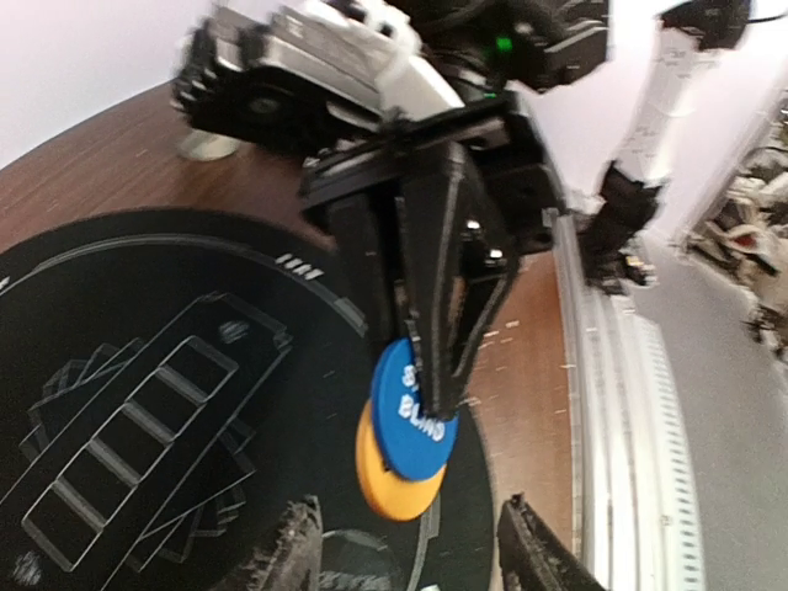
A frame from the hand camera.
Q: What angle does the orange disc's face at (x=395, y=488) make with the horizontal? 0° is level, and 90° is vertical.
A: 43 degrees.
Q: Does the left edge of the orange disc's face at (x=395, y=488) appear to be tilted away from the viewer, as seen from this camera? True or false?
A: False.
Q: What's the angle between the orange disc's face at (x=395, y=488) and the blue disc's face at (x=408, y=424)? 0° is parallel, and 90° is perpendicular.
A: 2 degrees.
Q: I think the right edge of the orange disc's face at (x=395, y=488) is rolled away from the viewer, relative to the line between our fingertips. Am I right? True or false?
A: True.
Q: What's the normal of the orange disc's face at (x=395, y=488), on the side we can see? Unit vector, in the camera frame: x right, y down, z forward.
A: [0.77, -0.15, -0.62]
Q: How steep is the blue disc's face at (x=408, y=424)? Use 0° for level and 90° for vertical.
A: 45 degrees.
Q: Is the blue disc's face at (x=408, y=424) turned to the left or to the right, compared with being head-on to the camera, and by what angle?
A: Right by 55 degrees.
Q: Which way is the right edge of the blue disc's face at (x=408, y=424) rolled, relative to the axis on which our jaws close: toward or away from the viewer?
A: Away.
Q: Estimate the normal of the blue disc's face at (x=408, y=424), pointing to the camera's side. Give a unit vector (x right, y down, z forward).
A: [0.79, -0.15, -0.59]
